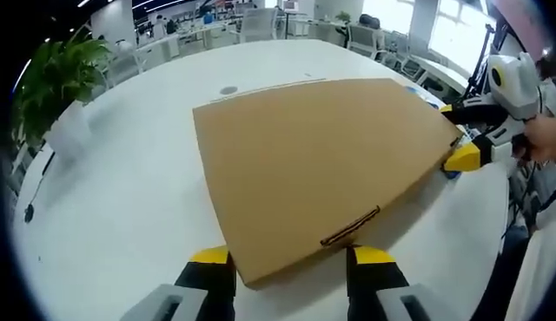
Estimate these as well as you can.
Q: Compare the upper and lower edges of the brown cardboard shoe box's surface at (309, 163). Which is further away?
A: the upper edge
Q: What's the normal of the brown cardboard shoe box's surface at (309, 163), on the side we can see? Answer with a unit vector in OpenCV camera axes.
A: x=0.03, y=-0.64, z=-0.77
